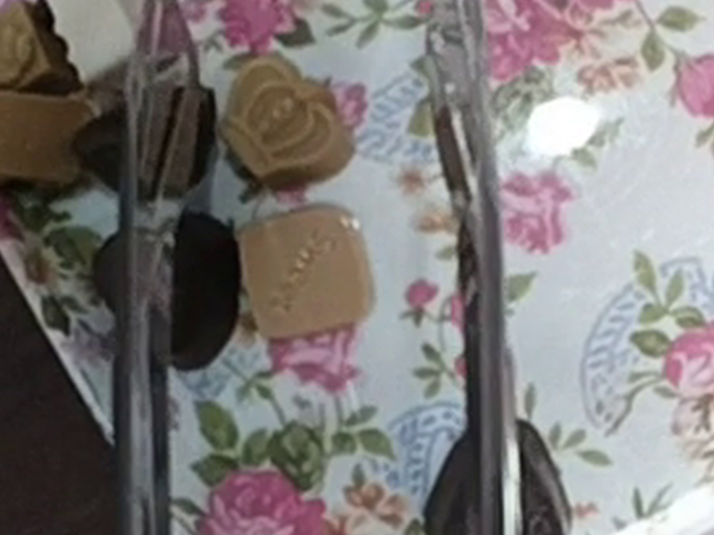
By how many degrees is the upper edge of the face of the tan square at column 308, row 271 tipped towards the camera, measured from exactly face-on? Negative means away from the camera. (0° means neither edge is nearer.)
-3
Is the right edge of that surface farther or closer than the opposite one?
closer
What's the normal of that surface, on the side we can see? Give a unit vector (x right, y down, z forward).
x=-0.09, y=-0.05, z=-0.99
